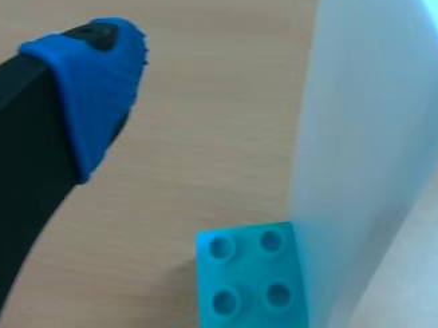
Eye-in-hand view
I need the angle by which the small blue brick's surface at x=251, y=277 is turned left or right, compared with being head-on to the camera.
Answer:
left by 2°
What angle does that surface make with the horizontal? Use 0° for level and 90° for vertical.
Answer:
5°
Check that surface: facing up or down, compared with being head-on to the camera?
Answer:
up
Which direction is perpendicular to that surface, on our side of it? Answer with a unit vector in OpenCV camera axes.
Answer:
[-0.08, -0.45, -0.89]
